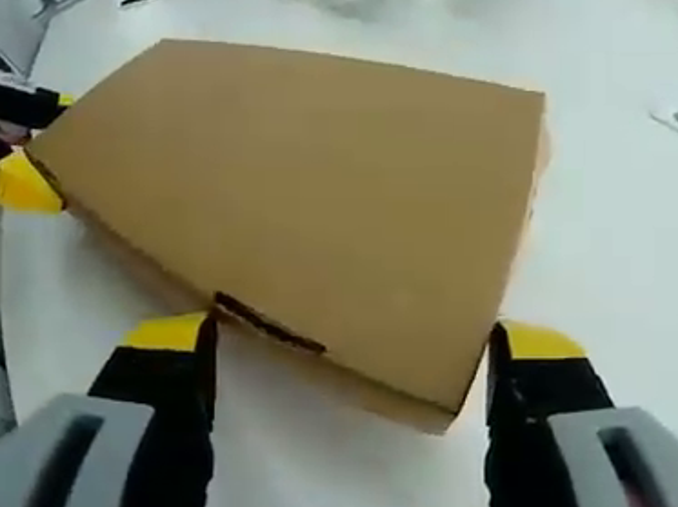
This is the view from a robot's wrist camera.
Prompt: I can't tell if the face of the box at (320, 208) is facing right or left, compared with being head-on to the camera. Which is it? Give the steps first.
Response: Normal (right, down, forward): (-0.14, -0.54, -0.83)
Result: Left.

